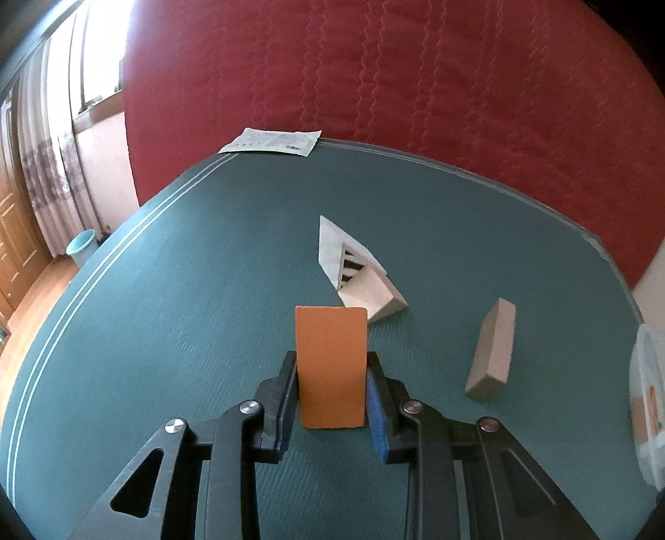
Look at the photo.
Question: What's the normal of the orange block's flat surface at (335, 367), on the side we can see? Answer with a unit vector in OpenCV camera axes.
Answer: (0.02, -0.03, -1.00)

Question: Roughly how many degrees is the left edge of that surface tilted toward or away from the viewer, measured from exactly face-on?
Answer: 2 deg toward the viewer

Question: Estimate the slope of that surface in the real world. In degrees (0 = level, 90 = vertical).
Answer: 43 deg

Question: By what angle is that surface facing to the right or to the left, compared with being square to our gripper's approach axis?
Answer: 1 deg to the right

